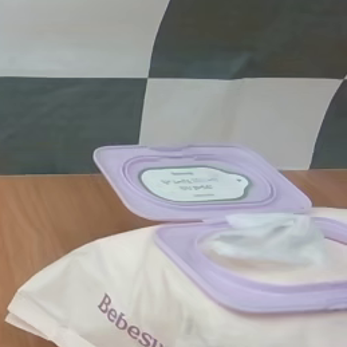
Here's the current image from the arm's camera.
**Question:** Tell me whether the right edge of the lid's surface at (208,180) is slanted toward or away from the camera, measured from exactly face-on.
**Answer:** Away

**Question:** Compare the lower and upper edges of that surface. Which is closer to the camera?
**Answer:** Lower

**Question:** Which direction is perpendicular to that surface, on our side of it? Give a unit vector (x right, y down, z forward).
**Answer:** (0.30, -0.81, -0.51)

